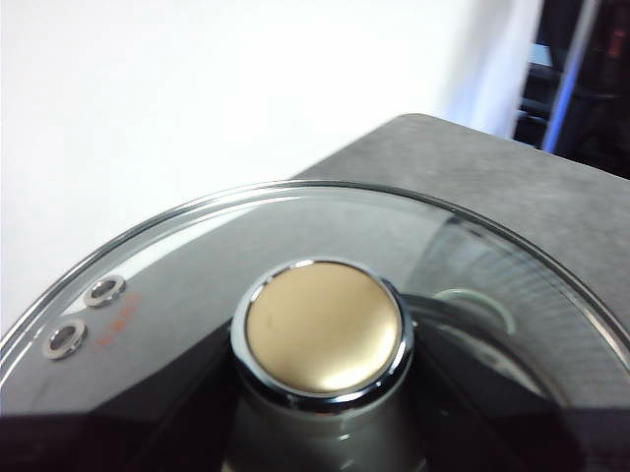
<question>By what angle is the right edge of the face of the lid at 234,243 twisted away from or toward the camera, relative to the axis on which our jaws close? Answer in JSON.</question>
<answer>{"direction": "toward", "degrees": 1}</answer>
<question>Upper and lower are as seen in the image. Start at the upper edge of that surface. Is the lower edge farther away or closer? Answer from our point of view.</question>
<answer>closer</answer>
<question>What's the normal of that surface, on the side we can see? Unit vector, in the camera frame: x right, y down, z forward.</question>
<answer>(-0.03, -0.68, -0.73)</answer>
